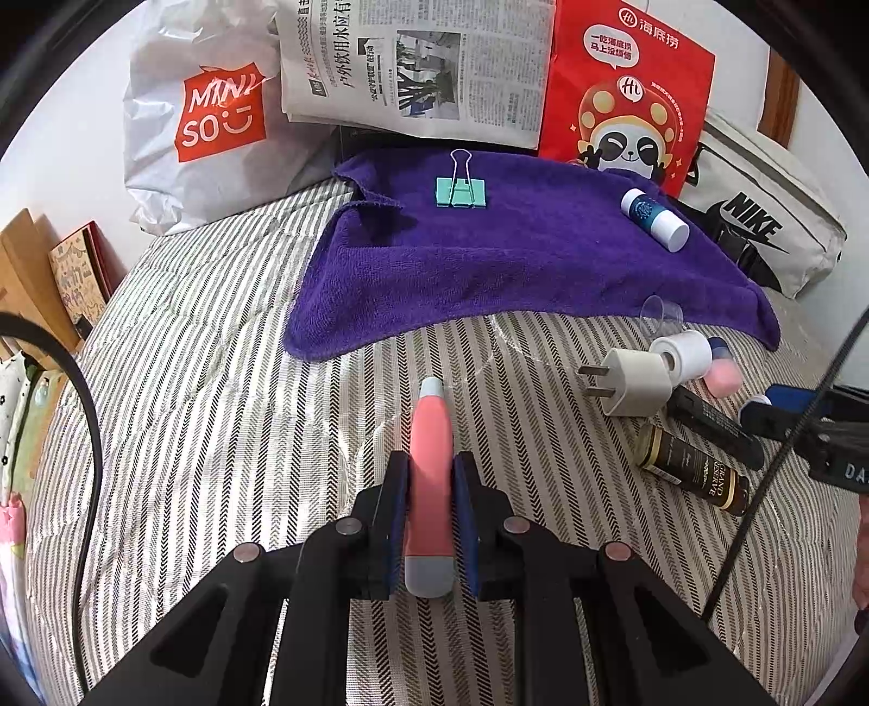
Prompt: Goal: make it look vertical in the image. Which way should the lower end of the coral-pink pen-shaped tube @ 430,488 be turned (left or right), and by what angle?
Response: turn it right by 1°

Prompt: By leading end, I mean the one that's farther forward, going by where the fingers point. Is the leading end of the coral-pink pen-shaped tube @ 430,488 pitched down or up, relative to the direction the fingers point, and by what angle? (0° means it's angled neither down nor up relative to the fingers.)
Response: up by 42°

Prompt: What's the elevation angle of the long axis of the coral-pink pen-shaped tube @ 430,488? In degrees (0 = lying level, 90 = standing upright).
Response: 4°

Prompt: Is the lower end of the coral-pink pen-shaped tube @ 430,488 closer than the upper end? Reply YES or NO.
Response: YES

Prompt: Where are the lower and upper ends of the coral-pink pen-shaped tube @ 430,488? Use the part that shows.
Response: 427,597 and 432,377

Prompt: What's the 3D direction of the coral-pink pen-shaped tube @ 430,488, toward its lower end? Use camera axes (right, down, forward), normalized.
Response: (-0.01, 0.80, -0.60)

